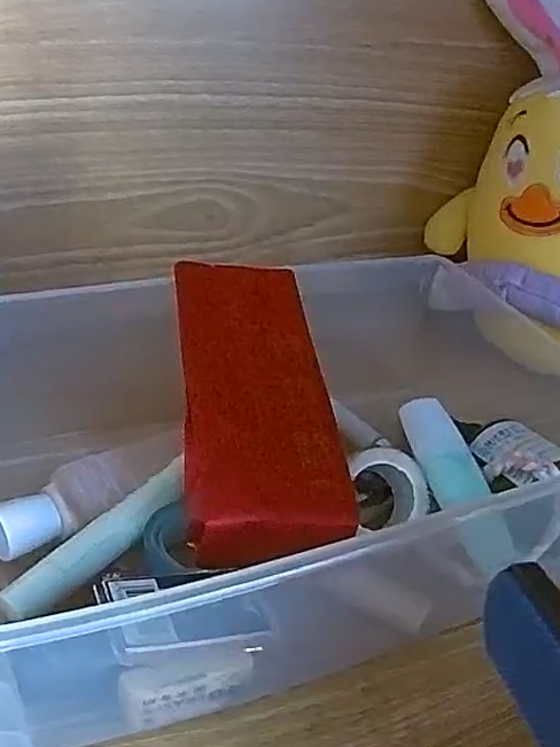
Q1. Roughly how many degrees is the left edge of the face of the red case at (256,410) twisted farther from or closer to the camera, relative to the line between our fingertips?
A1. 12 degrees closer

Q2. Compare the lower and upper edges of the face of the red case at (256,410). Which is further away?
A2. Upper

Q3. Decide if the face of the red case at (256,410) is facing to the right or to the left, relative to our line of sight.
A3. Right

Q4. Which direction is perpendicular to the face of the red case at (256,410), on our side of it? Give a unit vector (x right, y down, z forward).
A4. [0.30, -0.66, -0.69]

